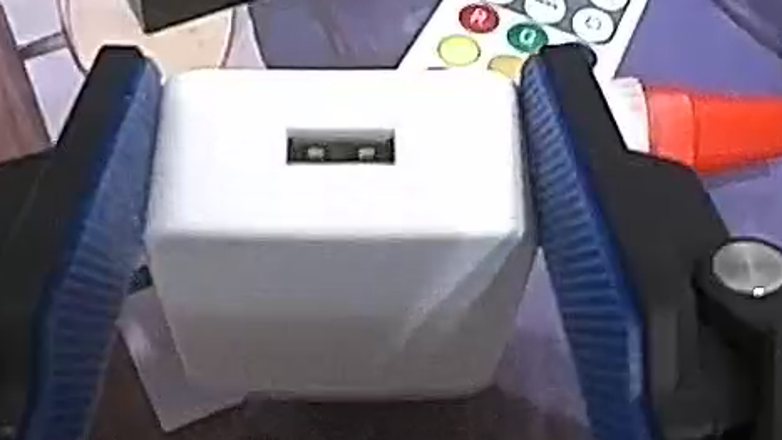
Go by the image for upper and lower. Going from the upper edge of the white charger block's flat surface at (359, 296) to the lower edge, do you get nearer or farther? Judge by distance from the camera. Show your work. Normal (right, down, forward): x=0.04, y=0.85, z=-0.52
Result: farther
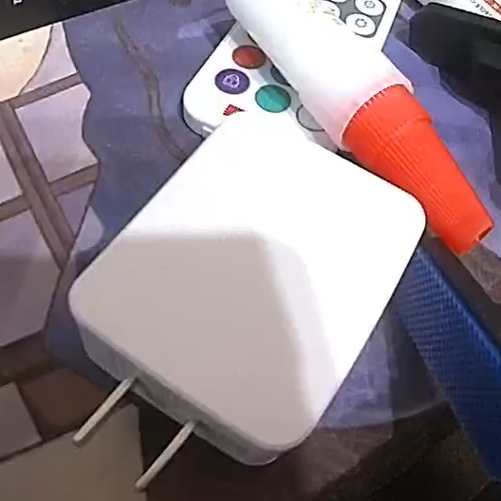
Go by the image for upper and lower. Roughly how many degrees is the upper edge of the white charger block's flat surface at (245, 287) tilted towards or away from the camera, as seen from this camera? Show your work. Normal (right, down, forward): x=0.13, y=-0.45, z=-0.88
Result: away from the camera by 23°
